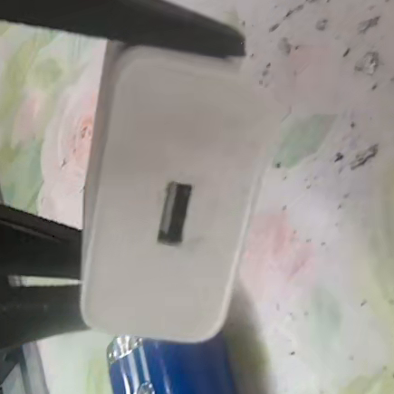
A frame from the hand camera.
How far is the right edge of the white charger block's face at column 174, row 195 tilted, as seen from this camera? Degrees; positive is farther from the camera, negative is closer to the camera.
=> 5
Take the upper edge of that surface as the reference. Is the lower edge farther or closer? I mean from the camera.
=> Farther.
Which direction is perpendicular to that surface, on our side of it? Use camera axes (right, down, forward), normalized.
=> (0.11, 0.36, -0.93)
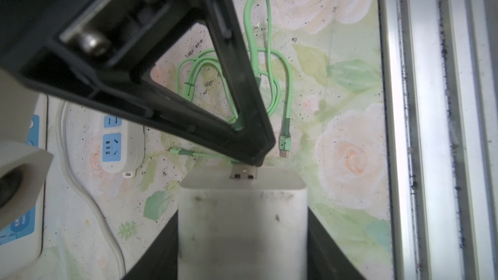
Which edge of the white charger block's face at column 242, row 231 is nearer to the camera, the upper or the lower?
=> The upper edge.
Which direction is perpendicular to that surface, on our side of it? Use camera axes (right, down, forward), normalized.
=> (0.02, 0.10, -0.99)
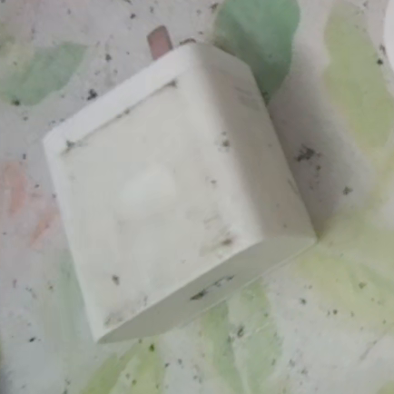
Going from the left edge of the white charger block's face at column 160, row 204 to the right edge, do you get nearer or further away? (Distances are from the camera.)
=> Nearer.
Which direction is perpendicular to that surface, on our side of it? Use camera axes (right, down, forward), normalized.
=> (-0.59, -0.09, -0.80)
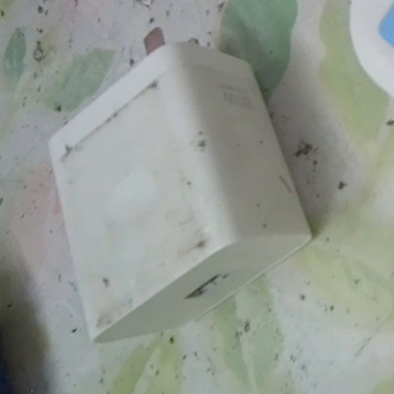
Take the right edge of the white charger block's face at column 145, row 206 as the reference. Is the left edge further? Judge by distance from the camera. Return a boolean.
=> True
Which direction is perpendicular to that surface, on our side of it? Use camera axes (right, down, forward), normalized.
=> (-0.73, -0.06, -0.68)
